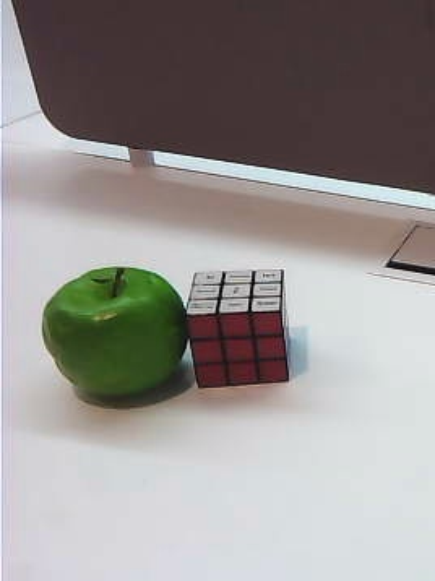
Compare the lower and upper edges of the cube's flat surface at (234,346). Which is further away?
The lower edge
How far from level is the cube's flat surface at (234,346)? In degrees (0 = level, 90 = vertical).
90 degrees
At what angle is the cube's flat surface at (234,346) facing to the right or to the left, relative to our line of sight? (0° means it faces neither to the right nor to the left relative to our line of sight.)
To the left by 3 degrees
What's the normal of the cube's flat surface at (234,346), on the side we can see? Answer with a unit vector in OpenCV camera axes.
(-0.07, 0.49, -0.87)
